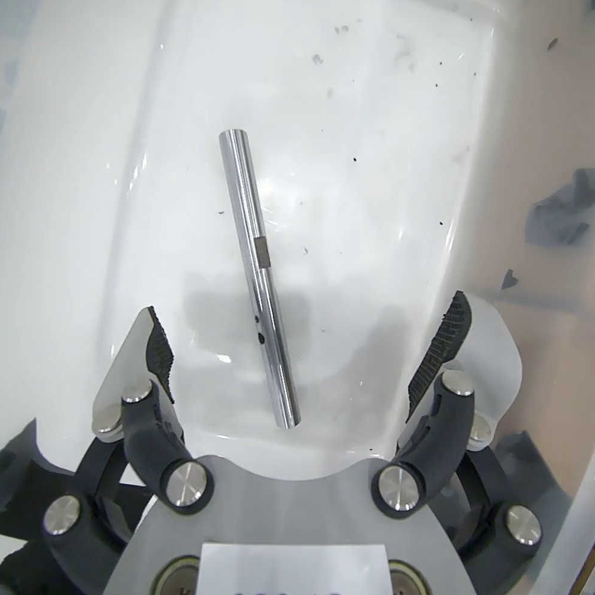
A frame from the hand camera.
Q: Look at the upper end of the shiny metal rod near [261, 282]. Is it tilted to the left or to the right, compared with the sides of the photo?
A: left
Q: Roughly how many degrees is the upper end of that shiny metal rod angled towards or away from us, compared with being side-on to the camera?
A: towards by 4°
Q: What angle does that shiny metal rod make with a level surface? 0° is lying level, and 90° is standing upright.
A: 0°
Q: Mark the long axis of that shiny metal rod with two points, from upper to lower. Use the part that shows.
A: [230, 129] and [289, 428]
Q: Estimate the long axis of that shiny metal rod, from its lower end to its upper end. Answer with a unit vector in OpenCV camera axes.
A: x=-0.18, y=-0.98, z=-0.13
